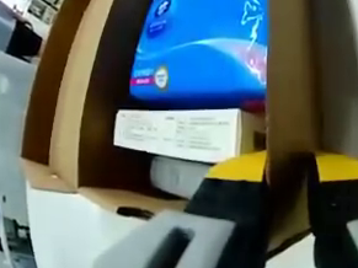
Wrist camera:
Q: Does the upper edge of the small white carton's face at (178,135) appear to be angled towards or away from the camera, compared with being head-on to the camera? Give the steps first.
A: Normal (right, down, forward): x=-0.70, y=-0.18, z=-0.69
Result: away from the camera
